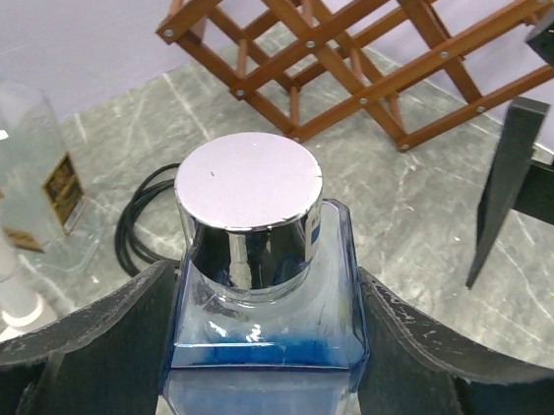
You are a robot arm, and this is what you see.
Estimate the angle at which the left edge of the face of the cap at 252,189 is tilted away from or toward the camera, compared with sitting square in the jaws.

Away from the camera by 1°

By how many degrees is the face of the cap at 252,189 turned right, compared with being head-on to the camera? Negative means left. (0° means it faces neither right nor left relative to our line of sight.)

-5

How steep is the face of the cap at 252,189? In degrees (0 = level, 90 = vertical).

6°

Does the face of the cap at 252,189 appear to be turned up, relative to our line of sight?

Yes

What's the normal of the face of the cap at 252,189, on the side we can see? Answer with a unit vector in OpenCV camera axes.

x=-0.02, y=-0.62, z=-0.78

